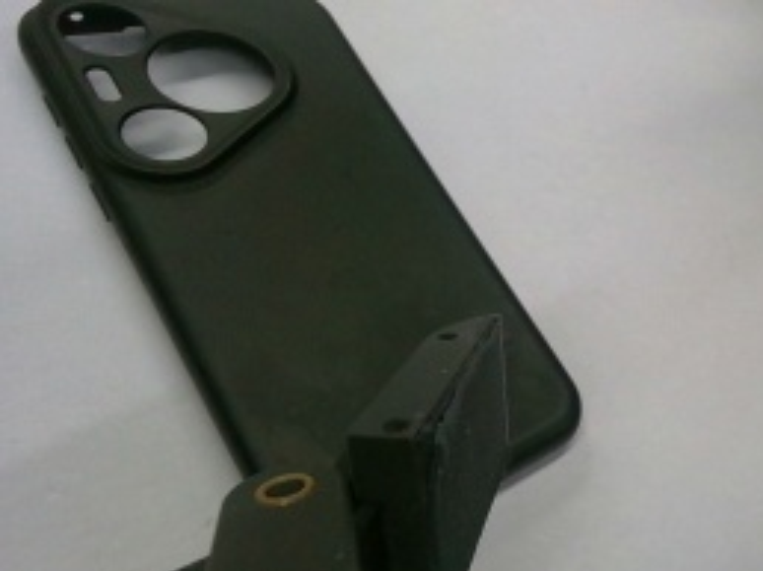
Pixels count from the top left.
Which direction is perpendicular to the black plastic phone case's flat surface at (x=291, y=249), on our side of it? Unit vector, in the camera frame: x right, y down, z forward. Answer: [0.07, -0.51, -0.86]
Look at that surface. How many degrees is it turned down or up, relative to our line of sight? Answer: 34 degrees up
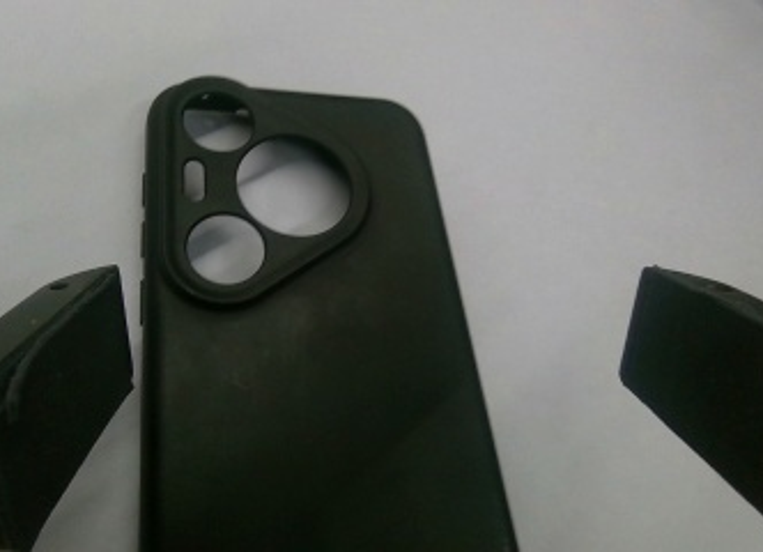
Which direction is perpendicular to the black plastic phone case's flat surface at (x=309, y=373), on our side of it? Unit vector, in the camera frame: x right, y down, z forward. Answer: [0.32, -0.34, -0.88]
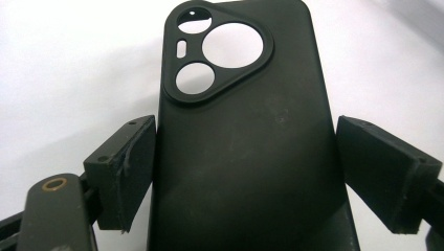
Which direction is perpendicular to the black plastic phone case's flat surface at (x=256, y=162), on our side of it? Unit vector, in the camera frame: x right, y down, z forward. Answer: [-0.10, -0.26, -0.96]
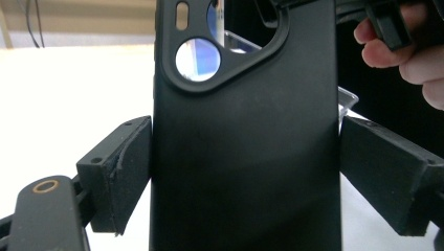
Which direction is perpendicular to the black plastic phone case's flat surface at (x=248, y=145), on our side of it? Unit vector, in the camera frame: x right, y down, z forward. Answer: [0.01, -0.12, -0.99]
